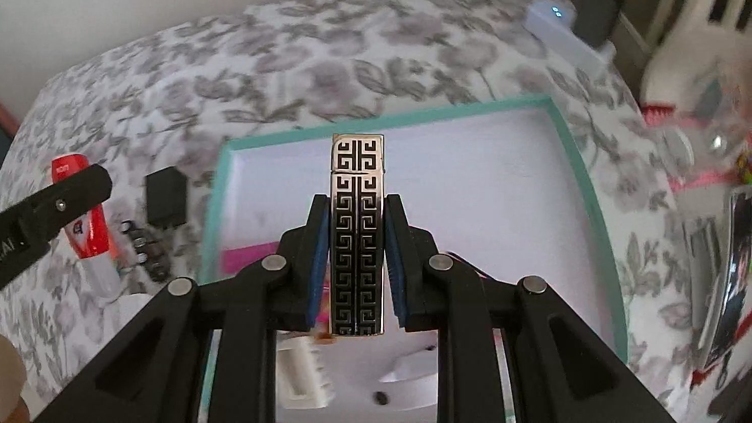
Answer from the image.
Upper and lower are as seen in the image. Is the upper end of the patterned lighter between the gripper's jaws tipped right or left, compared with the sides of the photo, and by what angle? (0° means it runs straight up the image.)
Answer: right by 1 deg
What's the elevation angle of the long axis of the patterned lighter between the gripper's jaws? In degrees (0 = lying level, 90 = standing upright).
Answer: 16 deg
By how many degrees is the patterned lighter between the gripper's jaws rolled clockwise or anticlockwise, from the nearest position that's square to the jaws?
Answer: clockwise by 1 deg
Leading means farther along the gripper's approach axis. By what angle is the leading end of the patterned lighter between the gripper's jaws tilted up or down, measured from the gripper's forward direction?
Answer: up by 55 deg
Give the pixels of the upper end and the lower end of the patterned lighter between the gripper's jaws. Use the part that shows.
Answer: 359,134 and 356,335
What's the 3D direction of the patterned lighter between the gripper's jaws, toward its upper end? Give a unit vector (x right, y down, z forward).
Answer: [0.00, -1.00, 0.06]
